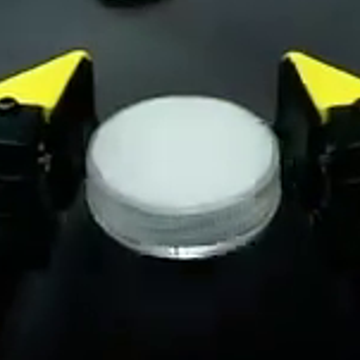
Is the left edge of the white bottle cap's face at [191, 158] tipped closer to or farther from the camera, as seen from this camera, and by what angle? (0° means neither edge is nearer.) Farther by 3°.
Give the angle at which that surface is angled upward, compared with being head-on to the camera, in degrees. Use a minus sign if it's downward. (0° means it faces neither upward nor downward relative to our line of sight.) 43
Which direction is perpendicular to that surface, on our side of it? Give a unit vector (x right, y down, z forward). [-0.05, -0.65, -0.76]
